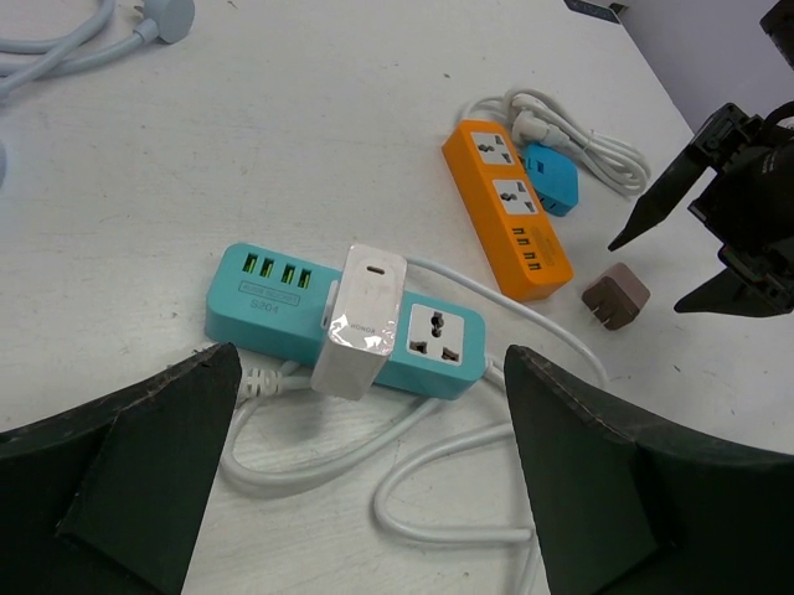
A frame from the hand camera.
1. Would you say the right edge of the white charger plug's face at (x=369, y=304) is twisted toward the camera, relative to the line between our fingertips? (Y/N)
N
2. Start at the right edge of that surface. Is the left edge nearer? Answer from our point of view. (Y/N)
Y
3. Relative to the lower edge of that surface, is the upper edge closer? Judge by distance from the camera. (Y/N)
N
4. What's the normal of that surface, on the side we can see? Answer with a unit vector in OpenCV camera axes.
x=0.29, y=-0.52, z=-0.80
